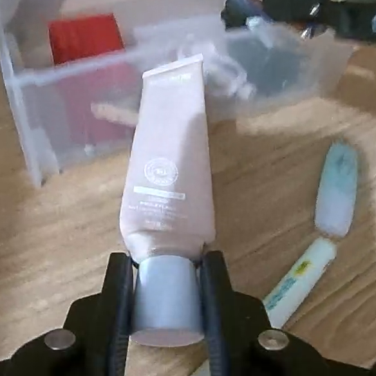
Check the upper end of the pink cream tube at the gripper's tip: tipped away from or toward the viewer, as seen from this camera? Away from the viewer
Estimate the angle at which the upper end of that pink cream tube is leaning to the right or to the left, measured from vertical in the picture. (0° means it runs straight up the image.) To the right by 2°
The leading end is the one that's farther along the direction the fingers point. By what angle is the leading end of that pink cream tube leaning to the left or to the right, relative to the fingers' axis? To the right by 2°
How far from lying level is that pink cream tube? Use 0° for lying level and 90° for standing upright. 6°
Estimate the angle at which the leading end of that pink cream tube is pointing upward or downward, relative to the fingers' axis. Upward by 26°
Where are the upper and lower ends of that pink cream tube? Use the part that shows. (173,54) and (164,346)
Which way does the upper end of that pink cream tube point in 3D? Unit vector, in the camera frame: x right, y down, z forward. [-0.01, -0.70, 0.71]
